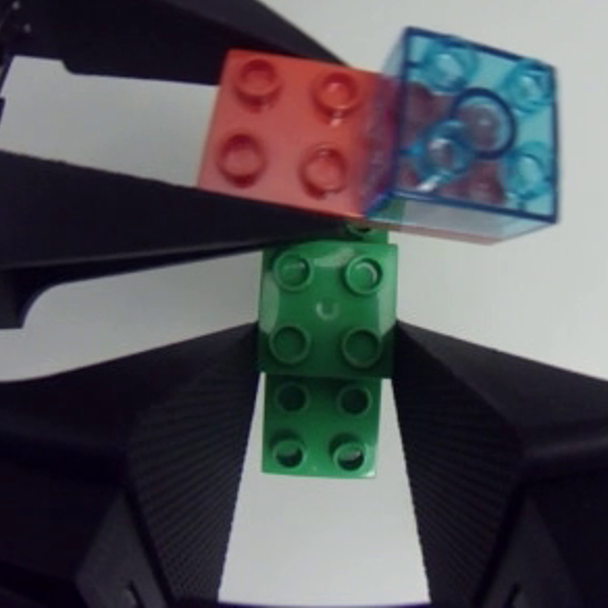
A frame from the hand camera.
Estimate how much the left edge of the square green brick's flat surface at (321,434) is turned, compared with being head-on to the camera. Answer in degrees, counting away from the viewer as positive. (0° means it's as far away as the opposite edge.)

1

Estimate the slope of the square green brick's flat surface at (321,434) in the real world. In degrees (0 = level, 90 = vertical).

23 degrees

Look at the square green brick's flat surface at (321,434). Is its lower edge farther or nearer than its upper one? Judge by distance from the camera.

farther

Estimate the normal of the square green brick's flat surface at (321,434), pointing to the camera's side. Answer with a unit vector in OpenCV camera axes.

[-0.05, 0.12, -0.99]

